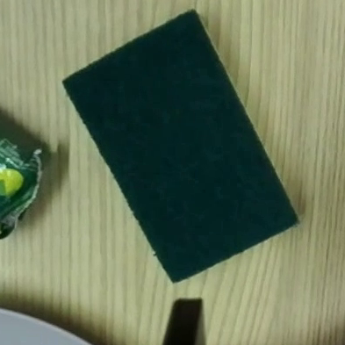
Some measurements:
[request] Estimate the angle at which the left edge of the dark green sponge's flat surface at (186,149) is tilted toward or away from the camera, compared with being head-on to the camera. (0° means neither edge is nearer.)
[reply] 7 deg away
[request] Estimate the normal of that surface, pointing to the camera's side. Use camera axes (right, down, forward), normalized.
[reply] [-0.14, 0.06, -0.99]
